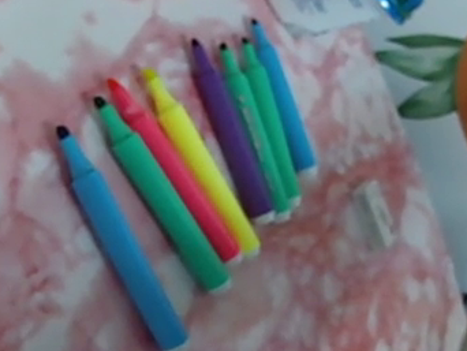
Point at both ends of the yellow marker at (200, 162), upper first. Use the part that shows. (144, 70) and (256, 254)
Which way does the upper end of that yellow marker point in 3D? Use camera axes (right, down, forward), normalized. [-0.50, -0.85, -0.18]
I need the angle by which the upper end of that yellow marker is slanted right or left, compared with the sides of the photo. Left by 31°
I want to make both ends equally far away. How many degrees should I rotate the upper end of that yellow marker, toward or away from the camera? Turn it away from the camera by 8°
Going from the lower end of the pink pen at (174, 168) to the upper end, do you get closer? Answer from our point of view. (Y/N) Y
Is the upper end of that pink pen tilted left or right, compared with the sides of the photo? Left
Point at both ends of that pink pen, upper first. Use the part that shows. (111, 78) and (237, 259)
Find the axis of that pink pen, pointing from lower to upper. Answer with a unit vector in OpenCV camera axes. [-0.52, -0.80, -0.29]
